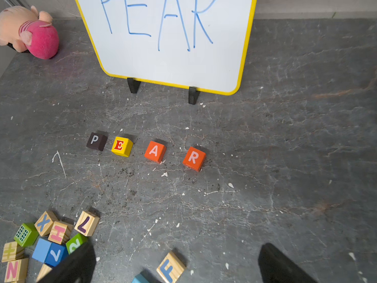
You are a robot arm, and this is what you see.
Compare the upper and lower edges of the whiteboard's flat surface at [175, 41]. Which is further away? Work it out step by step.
Normal (right, down, forward): (-0.37, 0.67, -0.65)
Result: lower

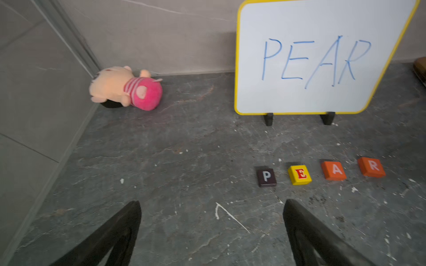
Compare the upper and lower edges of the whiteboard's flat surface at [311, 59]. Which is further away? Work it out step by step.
Normal (right, down, forward): (-0.06, 0.55, -0.84)
Result: lower

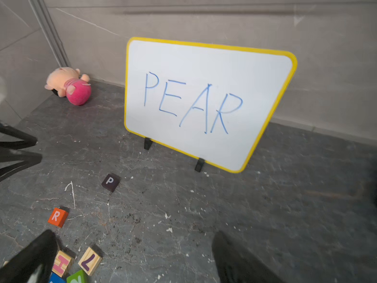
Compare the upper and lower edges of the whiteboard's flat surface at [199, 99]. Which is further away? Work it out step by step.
Normal (right, down, forward): (-0.29, 0.40, -0.87)
Result: lower

